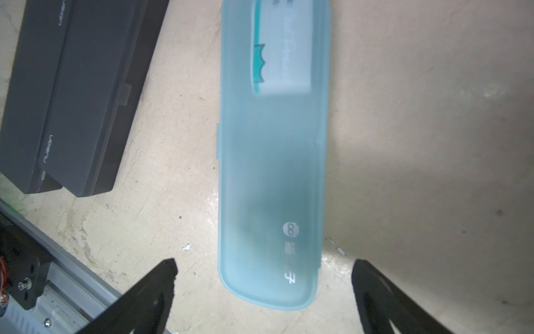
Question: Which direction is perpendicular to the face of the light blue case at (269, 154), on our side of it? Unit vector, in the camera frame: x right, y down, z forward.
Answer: x=-0.28, y=0.04, z=-0.96

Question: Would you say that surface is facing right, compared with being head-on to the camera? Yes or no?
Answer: No

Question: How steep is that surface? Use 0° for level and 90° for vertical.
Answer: 1°

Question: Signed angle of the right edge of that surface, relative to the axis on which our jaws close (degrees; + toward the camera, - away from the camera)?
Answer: 17

